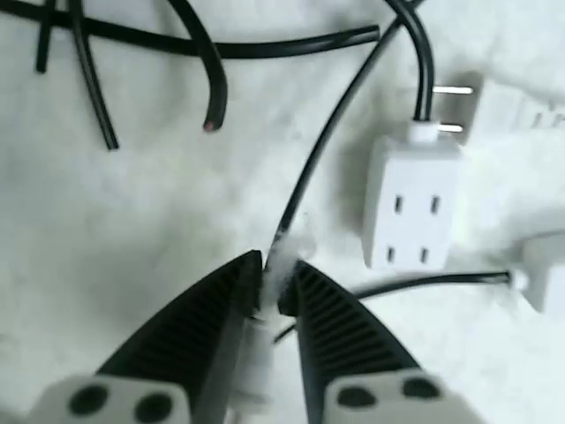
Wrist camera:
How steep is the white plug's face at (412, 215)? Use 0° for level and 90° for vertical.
8 degrees.
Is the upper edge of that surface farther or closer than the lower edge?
Closer.
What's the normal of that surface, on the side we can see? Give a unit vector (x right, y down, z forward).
x=-0.14, y=0.52, z=-0.84
